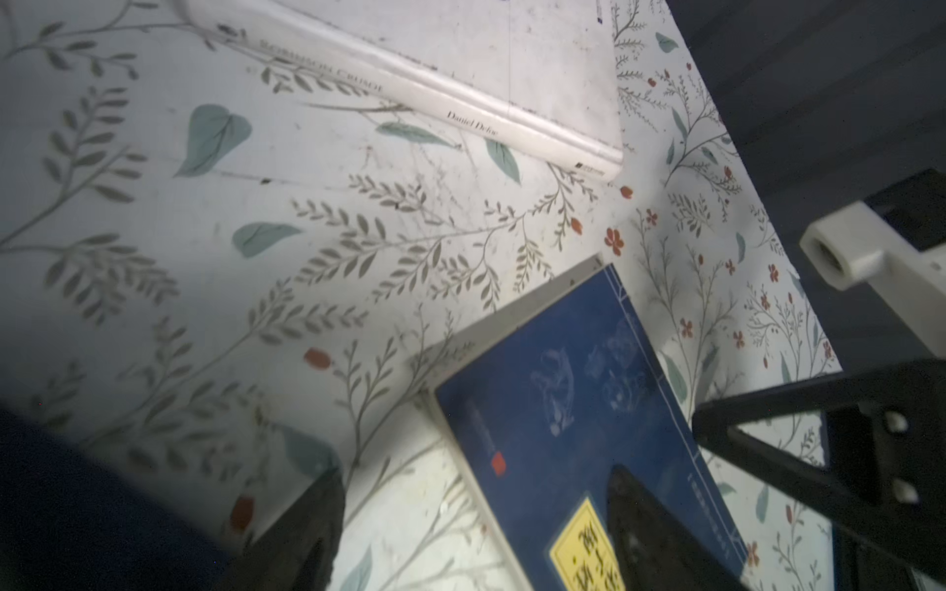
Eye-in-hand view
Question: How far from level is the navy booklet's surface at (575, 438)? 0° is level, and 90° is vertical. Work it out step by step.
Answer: Normal (right, down, forward): x=0.46, y=-0.21, z=-0.87
Up: x=0.43, y=-0.20, z=-0.88
Result: 2°

